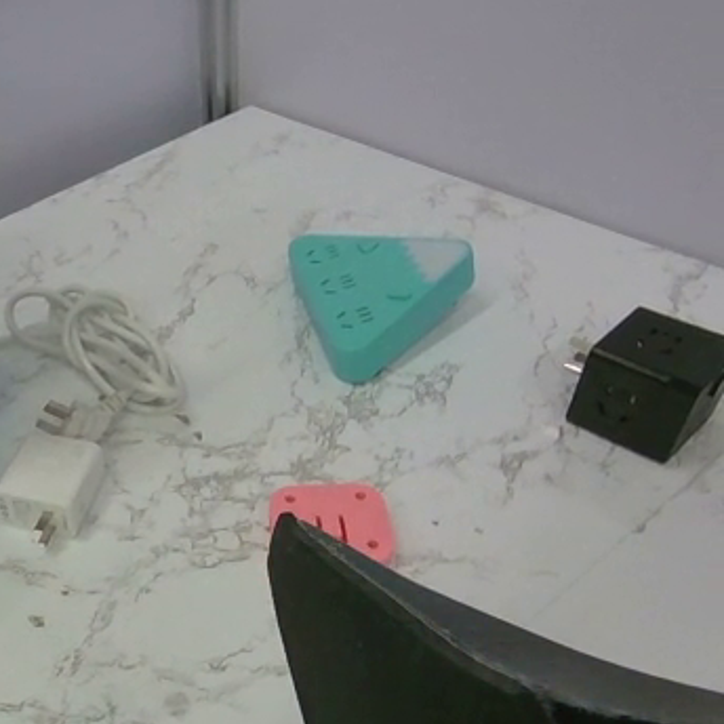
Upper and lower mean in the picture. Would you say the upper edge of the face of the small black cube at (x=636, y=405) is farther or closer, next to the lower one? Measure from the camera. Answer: Closer.
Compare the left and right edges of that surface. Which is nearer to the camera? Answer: The right edge.
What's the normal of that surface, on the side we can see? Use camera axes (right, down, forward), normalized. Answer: (-0.55, 0.49, -0.68)
